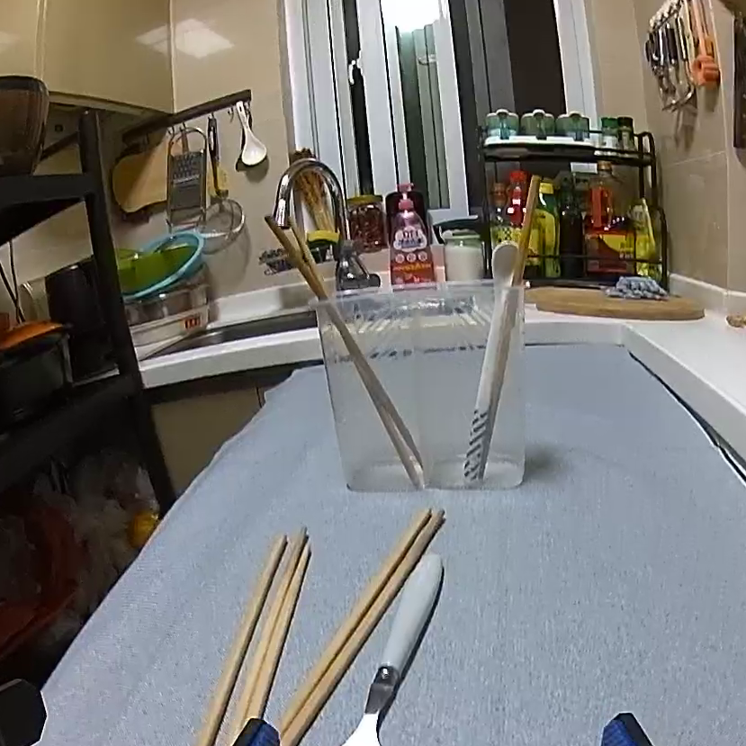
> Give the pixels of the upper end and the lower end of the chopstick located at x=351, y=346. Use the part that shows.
x=274, y=212 and x=426, y=484
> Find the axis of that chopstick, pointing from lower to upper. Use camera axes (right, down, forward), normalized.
[-0.47, -0.86, -0.19]
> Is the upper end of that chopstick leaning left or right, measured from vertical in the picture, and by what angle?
29 deg left
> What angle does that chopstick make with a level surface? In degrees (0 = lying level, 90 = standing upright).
70 deg
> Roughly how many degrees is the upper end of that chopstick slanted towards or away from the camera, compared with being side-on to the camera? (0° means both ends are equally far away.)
8 deg towards
